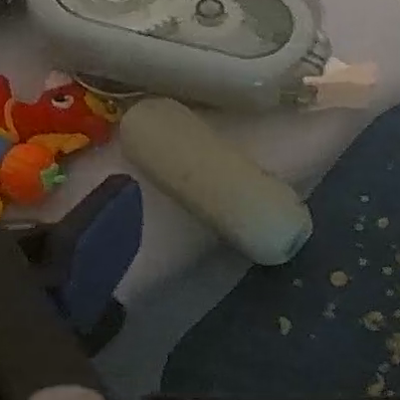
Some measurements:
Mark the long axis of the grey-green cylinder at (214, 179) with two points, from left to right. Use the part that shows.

(131, 105) and (299, 251)

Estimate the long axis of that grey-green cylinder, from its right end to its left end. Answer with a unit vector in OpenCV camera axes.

x=-0.70, y=-0.63, z=0.33

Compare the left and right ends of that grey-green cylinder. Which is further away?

Left.

